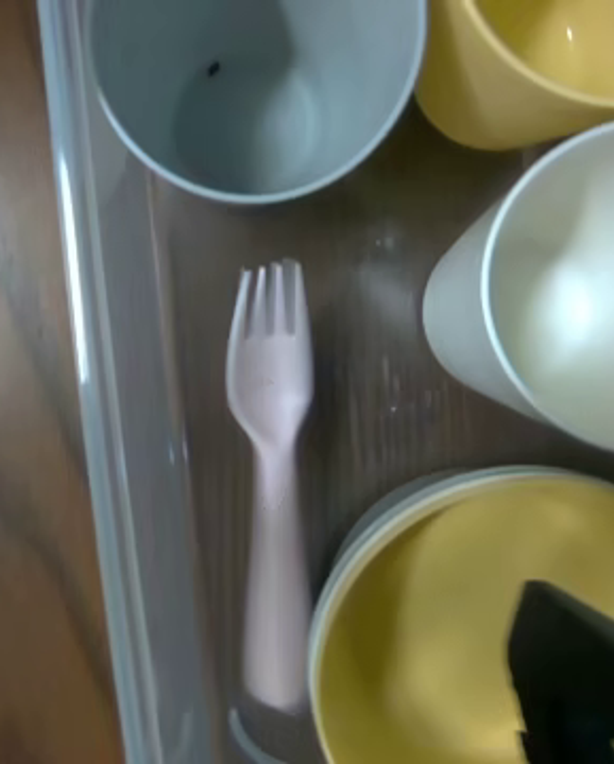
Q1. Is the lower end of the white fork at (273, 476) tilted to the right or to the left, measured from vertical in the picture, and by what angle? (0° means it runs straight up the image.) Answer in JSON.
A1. {"direction": "right", "degrees": 2}

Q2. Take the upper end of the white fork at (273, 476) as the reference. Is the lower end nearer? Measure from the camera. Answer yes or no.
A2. No

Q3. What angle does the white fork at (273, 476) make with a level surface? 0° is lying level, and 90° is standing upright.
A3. 1°

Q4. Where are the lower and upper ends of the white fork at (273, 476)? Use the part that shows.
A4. (283, 709) and (263, 261)

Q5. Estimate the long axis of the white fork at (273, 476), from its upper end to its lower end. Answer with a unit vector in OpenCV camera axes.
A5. [0.04, 1.00, 0.08]

